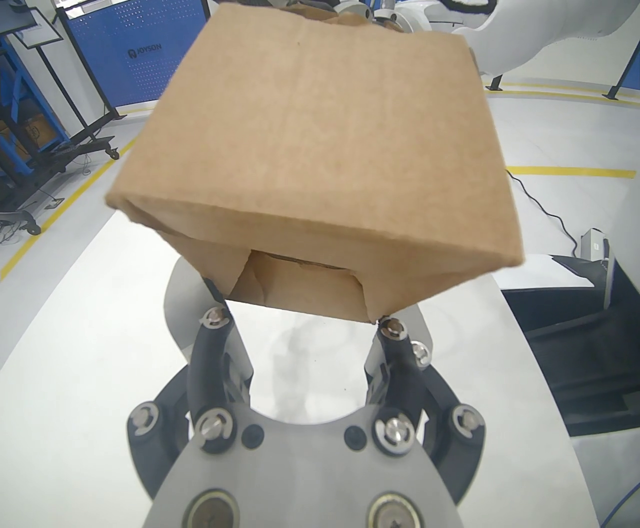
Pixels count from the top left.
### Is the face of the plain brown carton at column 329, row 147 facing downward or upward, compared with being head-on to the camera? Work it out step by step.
Normal (right, down, forward): x=0.06, y=-0.35, z=-0.93
Result: Up

